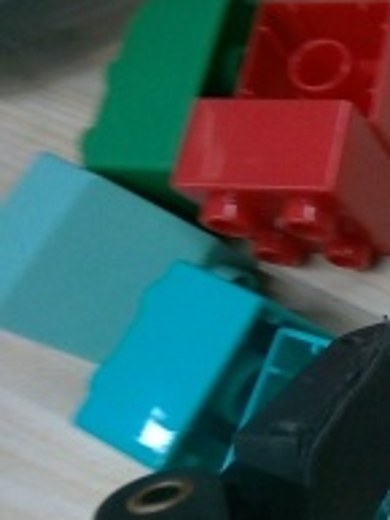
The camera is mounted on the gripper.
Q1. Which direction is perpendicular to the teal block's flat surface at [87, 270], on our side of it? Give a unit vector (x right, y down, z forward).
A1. [0.03, 0.00, -1.00]

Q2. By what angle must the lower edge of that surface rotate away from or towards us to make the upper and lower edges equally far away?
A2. turn it 1° towards us

